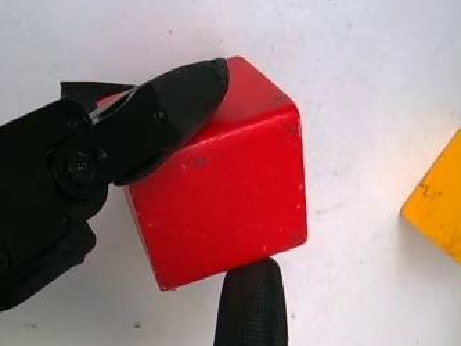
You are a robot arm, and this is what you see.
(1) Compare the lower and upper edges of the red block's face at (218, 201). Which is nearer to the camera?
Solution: The upper edge.
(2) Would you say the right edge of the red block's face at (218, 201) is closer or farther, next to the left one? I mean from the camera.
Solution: Farther.
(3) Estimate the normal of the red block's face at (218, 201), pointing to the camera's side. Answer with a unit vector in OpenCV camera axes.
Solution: x=0.35, y=0.42, z=-0.84
